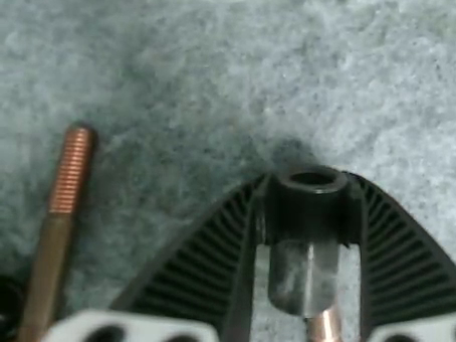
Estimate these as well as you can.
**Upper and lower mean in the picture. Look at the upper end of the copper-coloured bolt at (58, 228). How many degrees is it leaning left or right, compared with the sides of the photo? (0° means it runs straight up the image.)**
13° right

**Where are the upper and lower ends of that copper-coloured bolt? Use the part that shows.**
(82, 126) and (34, 341)

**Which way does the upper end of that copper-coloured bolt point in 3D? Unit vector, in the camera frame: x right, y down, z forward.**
[0.14, -0.99, 0.07]

